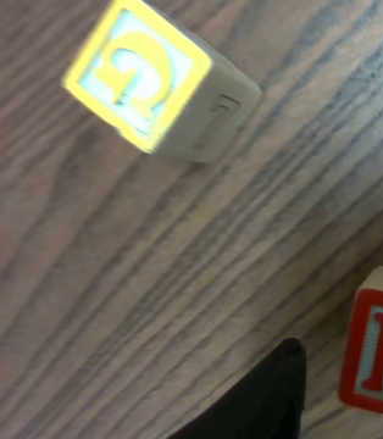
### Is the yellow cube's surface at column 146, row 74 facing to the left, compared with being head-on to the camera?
yes

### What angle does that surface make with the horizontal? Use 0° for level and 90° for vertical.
2°

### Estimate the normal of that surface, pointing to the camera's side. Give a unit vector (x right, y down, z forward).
(-0.53, 0.08, -0.84)

